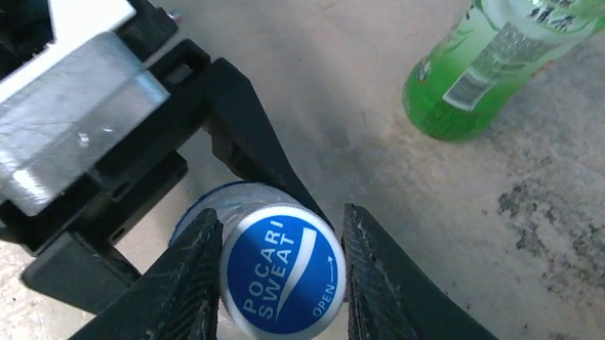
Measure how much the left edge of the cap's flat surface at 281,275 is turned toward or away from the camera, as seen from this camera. 4° toward.
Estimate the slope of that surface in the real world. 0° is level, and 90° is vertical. 12°.
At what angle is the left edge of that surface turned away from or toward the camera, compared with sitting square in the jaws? 4° toward.
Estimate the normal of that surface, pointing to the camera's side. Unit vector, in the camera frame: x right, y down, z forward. x=0.12, y=-0.11, z=-0.99
